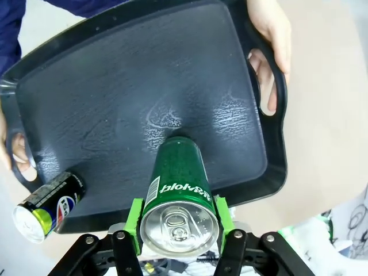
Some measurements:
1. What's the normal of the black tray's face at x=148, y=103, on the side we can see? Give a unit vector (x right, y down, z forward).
x=0.01, y=0.24, z=-0.97
